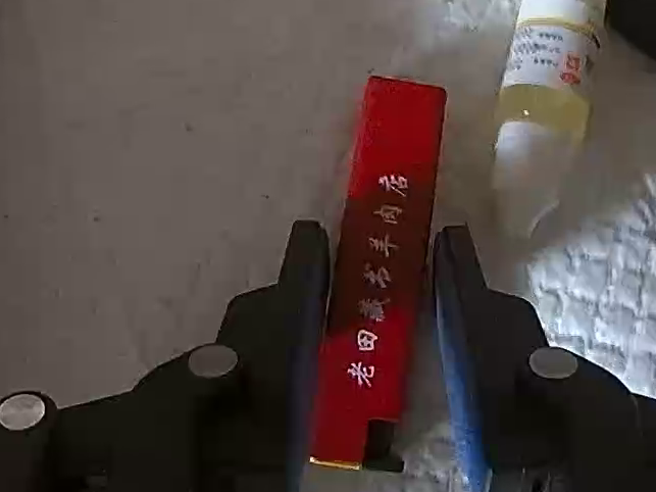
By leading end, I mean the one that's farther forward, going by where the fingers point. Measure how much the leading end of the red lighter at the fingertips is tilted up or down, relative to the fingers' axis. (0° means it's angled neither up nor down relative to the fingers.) 50° up
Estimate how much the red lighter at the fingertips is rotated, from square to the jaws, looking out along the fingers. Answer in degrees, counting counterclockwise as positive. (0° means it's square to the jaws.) -10
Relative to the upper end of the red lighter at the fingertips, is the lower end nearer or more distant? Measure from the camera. Nearer
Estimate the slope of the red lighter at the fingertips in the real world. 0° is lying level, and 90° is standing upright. 1°
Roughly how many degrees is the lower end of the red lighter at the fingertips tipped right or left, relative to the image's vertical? 8° left
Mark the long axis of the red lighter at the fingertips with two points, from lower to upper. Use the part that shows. (x=350, y=468) and (x=403, y=80)
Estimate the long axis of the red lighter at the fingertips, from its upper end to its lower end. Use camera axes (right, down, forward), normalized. [-0.15, 0.97, -0.18]
